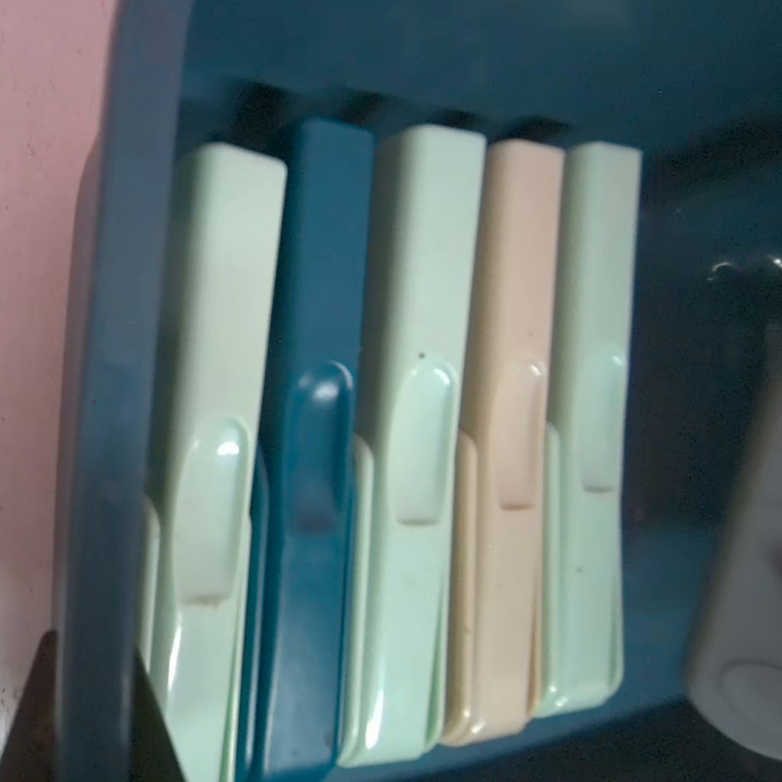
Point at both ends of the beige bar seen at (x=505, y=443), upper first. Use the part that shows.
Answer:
(x=522, y=138) and (x=486, y=760)
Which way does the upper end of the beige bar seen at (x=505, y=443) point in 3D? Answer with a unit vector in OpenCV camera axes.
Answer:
[0.05, -1.00, -0.04]
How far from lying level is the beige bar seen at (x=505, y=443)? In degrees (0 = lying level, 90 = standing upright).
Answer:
1°
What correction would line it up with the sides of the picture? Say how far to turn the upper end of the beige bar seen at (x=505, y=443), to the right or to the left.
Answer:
turn it left by 3°
